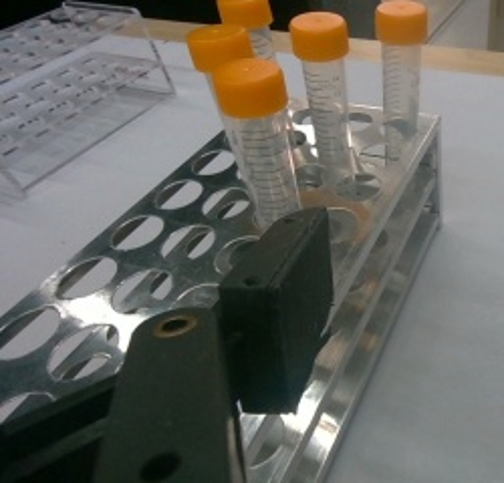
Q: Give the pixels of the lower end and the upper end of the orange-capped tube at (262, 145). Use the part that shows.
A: (282, 223) and (240, 59)
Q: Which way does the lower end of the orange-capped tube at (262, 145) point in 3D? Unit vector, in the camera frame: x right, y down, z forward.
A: (0.23, 0.72, 0.66)
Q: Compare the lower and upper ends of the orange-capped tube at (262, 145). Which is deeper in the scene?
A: lower
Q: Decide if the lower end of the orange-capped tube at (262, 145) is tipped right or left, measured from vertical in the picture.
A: right
